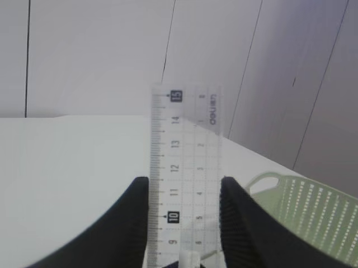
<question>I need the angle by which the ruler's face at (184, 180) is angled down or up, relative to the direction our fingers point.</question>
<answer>24° up</answer>
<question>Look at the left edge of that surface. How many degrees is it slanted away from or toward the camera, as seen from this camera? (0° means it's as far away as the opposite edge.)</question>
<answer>5° toward</answer>
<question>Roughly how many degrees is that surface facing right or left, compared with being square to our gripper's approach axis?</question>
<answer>4° right</answer>
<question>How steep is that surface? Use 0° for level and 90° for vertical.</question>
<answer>72°</answer>
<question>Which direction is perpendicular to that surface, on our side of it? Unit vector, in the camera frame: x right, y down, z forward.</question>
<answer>x=0.06, y=-0.01, z=-1.00</answer>
